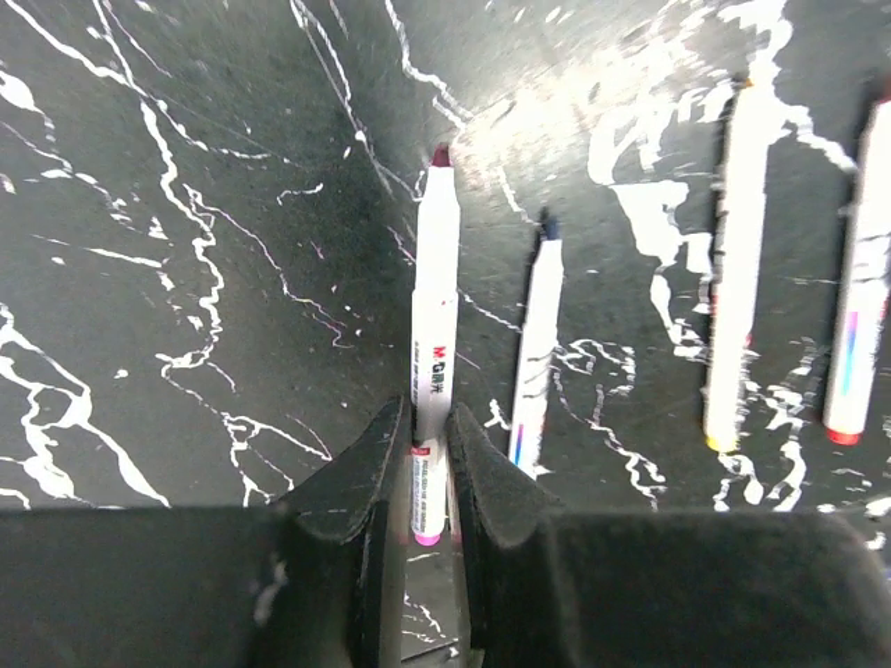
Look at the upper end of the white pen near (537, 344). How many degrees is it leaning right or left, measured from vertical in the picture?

right by 7 degrees

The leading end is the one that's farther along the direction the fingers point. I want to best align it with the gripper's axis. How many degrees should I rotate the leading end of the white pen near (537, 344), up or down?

turn it down by 70 degrees

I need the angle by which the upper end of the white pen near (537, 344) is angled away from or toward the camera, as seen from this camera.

toward by 32 degrees

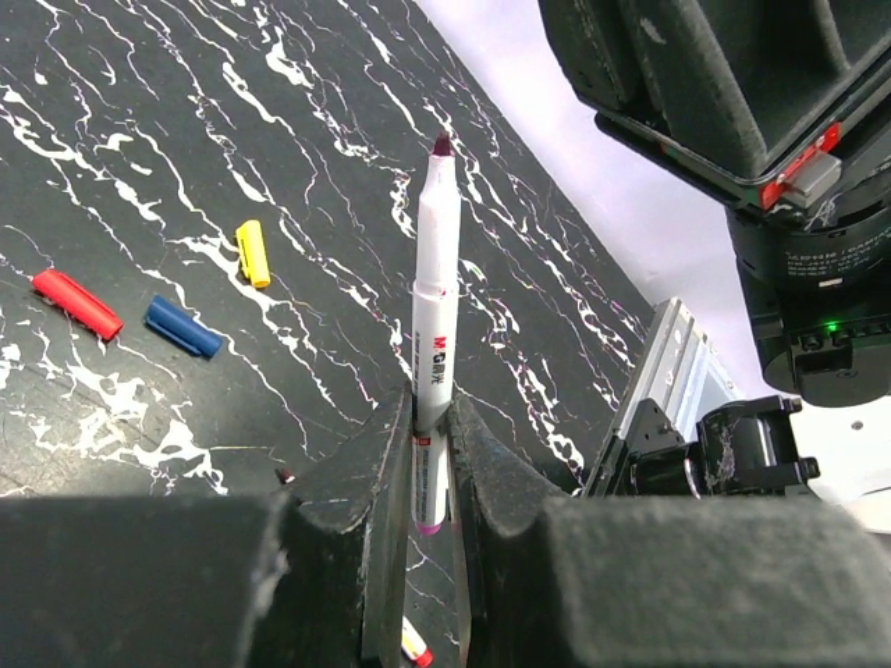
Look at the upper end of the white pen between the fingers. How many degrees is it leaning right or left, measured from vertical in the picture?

right by 3 degrees

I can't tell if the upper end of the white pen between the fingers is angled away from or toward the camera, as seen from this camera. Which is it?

toward

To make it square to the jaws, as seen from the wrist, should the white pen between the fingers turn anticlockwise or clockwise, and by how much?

turn it anticlockwise by 2 degrees

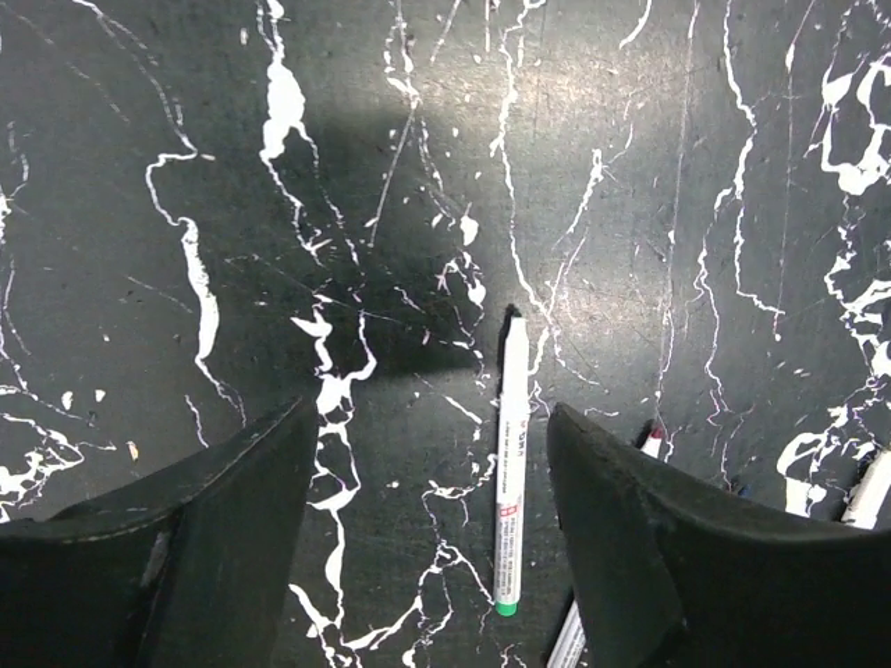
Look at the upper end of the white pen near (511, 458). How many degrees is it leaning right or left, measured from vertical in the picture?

right by 2 degrees

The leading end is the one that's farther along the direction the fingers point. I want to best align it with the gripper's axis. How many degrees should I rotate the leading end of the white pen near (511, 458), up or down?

turn it down by 56 degrees

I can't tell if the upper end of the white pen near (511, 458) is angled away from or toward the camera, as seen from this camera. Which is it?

toward

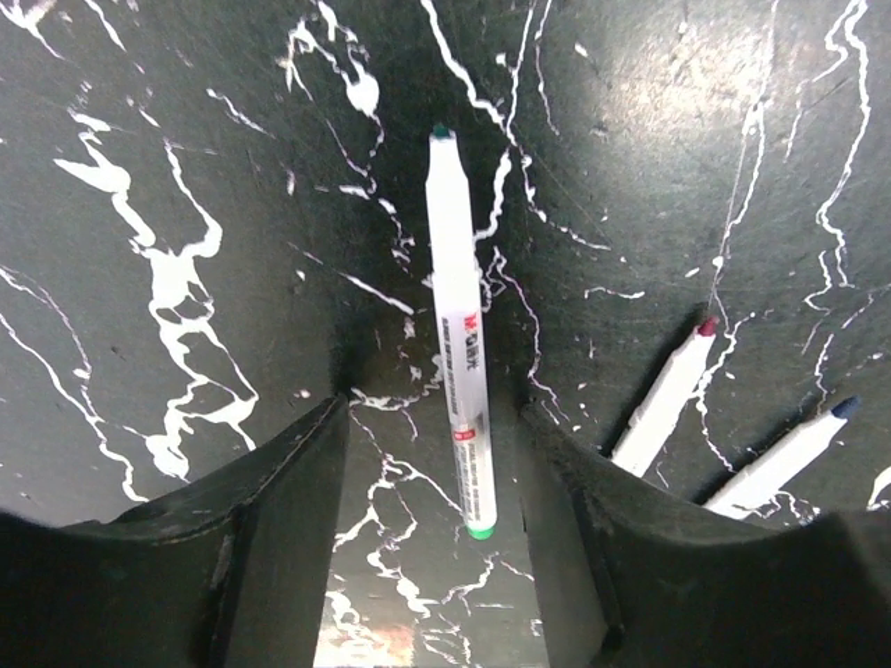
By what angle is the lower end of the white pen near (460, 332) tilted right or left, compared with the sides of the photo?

right by 6 degrees

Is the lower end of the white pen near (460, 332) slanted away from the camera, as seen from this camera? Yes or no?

yes

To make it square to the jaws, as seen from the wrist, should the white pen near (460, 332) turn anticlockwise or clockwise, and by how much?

turn it clockwise by 6 degrees

